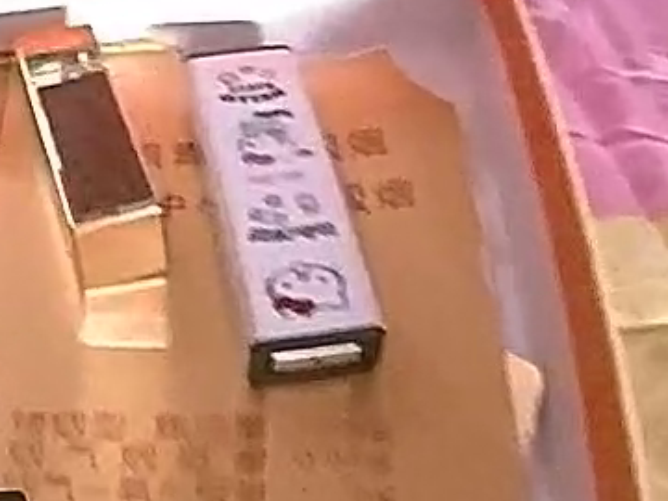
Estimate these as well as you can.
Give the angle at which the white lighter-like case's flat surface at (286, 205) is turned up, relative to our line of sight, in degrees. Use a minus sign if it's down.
43
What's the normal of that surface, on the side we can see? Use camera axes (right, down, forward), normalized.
(0.10, -0.65, -0.75)
